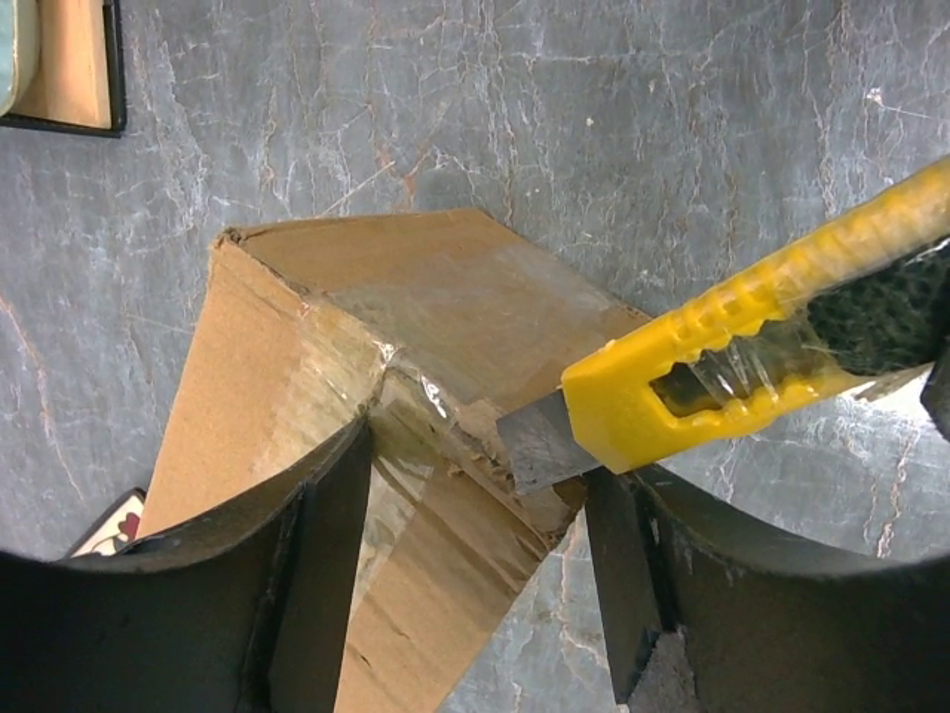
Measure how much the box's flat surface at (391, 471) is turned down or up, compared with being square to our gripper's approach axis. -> 36° up
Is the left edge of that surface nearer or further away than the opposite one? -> Further away
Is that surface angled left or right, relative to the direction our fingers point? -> Left
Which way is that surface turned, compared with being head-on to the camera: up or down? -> Down
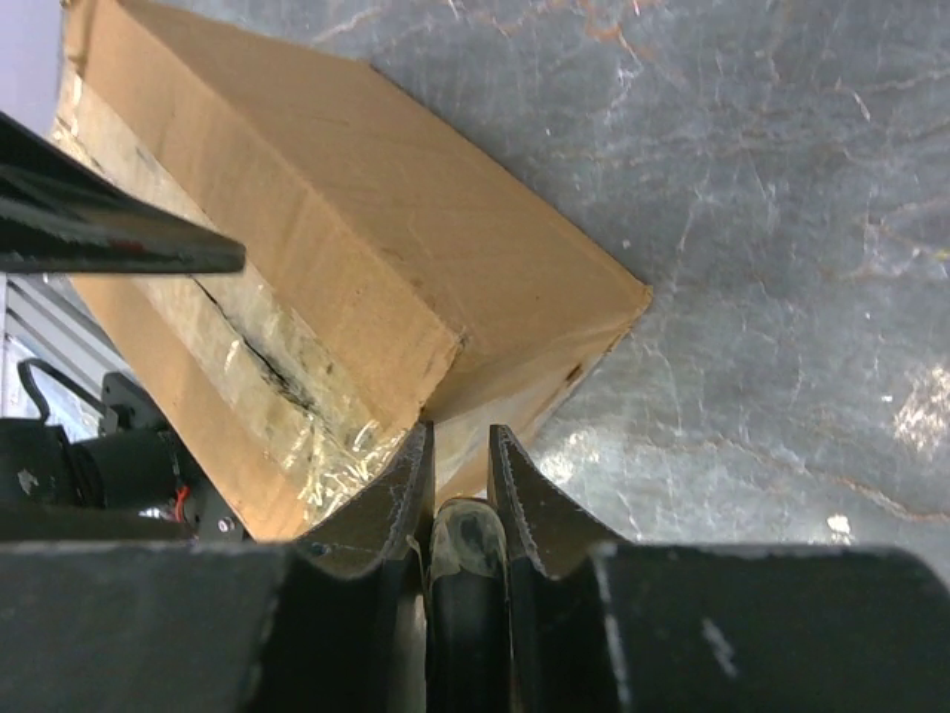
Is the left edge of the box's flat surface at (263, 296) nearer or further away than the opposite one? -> Further away
